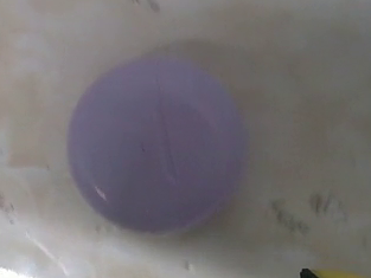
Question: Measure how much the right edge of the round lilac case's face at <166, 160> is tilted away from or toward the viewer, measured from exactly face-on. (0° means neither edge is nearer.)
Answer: Toward the viewer by 6°.

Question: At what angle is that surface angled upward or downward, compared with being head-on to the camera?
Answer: Upward by 8°.

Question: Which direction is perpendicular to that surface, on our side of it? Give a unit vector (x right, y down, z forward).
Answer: (-0.06, -0.18, -0.98)

